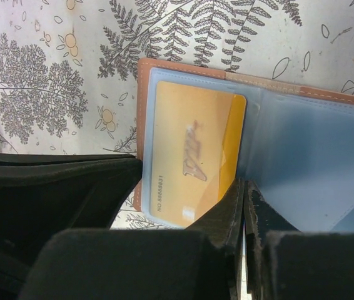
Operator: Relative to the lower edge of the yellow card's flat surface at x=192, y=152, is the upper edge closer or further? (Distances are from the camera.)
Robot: closer
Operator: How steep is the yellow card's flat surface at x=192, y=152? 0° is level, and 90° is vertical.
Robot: 1°
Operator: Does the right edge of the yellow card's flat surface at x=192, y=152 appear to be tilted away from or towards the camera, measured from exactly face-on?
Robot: towards the camera
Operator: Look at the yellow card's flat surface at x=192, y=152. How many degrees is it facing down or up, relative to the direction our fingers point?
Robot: 39° up
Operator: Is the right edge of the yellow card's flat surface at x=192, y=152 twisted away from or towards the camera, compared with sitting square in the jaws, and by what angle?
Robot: 24° towards the camera
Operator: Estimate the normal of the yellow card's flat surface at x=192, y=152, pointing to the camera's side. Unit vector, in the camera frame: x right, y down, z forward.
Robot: (-0.62, 0.17, -0.77)
